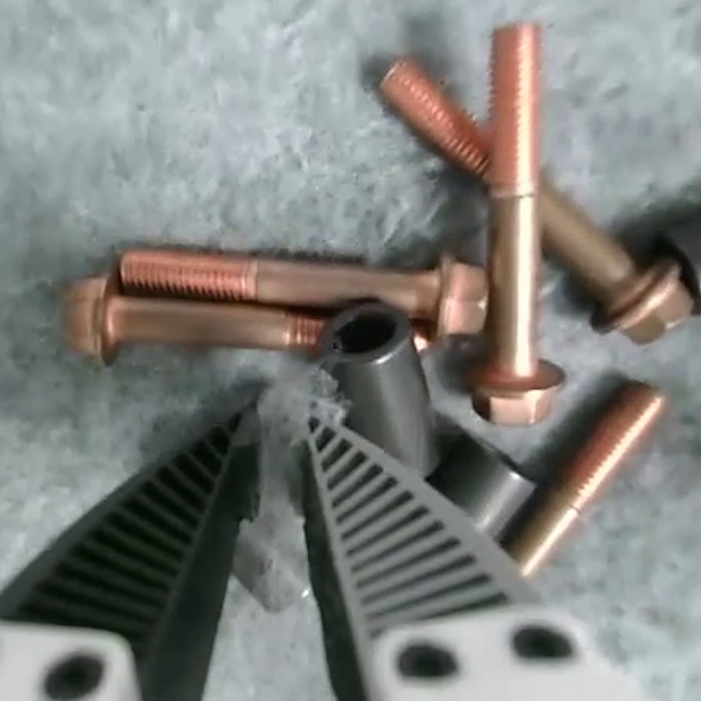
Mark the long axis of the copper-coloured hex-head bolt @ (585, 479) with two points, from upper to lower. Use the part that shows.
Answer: (657, 389) and (515, 566)
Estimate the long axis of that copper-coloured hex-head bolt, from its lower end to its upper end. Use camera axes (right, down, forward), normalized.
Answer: [0.58, -0.81, -0.10]
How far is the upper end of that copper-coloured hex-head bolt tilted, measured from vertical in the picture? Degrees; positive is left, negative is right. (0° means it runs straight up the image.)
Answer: -39
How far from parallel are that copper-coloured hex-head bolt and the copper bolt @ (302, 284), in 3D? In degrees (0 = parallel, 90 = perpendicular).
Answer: 60°
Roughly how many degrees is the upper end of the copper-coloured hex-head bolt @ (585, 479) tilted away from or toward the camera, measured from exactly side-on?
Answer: toward by 3°
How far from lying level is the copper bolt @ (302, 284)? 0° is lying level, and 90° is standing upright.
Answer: 3°
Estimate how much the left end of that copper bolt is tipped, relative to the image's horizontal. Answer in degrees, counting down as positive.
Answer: -6
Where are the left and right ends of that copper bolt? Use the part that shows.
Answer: (119, 266) and (486, 302)
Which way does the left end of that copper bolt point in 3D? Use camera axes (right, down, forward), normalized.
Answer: [-0.99, -0.11, 0.00]
